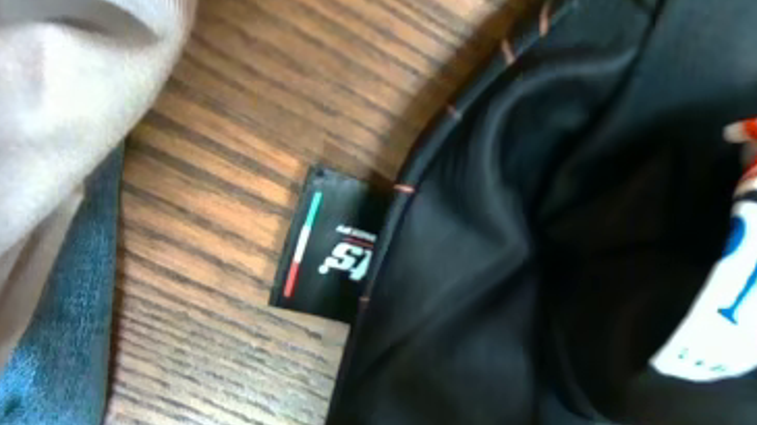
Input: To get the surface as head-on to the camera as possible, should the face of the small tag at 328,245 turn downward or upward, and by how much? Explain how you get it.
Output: Normal (right, down, forward): (-0.06, 0.13, -0.99)
Result: Turn it 10 degrees upward
